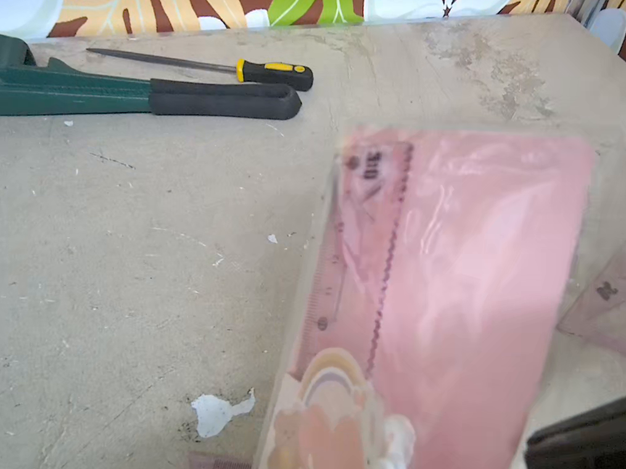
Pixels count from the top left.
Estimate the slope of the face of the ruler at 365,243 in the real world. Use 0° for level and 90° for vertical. 51 deg
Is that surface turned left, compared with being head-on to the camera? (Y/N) Y
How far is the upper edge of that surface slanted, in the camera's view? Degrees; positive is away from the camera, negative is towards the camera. 18
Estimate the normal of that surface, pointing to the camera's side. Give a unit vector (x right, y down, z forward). x=-0.69, y=-0.25, z=-0.67
